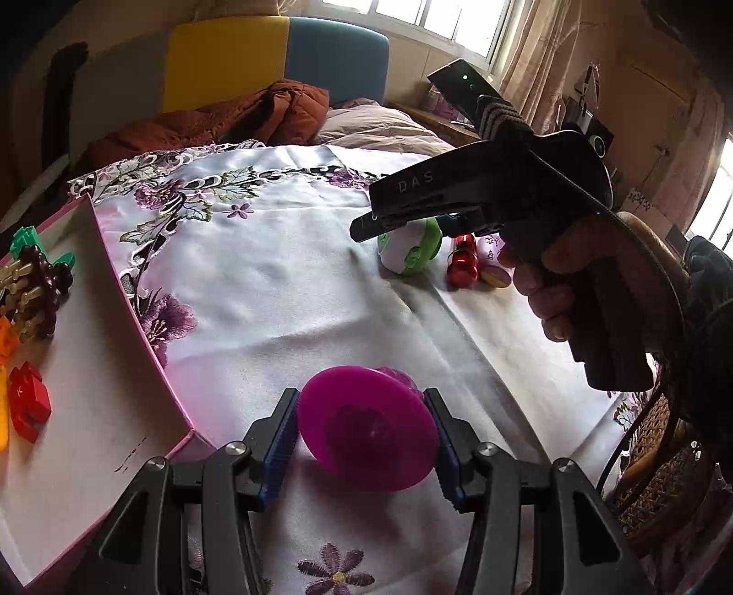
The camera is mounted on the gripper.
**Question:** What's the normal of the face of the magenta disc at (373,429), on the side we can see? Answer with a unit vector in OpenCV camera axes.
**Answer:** [-0.25, 0.09, -0.96]

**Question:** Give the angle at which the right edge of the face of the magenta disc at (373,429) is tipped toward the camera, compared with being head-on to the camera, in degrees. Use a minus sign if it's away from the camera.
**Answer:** 16

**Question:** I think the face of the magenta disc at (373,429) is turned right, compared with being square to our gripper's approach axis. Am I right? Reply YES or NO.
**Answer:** NO

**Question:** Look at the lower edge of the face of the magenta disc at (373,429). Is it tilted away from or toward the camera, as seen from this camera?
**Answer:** away

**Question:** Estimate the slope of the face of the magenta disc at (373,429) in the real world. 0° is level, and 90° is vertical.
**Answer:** 58 deg

